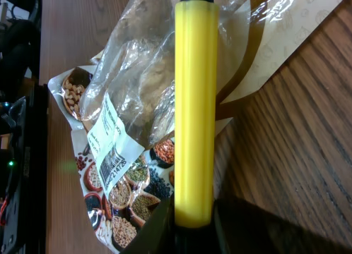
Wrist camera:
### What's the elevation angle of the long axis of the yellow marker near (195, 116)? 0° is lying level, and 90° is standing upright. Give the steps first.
Ends: upper (197, 0); lower (193, 227)
Axis, lower to upper (right, down, forward): x=0.01, y=-1.00, z=-0.07
Up: x=-0.75, y=-0.17, z=-0.64
Result: 12 deg

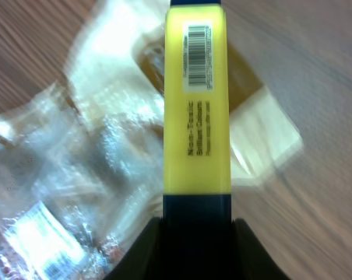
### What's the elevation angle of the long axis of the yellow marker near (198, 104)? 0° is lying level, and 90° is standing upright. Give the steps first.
Ends: lower (196, 194); upper (200, 5)
Axis, upper to lower (right, down, forward): x=-0.04, y=0.98, z=-0.19
Up: x=-0.13, y=0.10, z=-0.99
Result: 17 deg

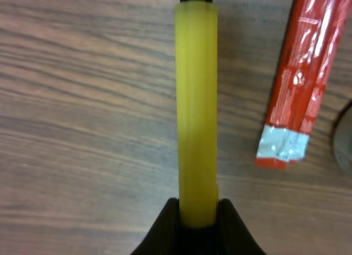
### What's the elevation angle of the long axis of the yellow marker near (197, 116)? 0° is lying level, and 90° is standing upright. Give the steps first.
Ends: upper (195, 1); lower (198, 227)
Axis, lower to upper (right, down, forward): x=-0.03, y=-0.98, z=-0.19
Up: x=-0.17, y=0.41, z=-0.89
Result: 13 deg

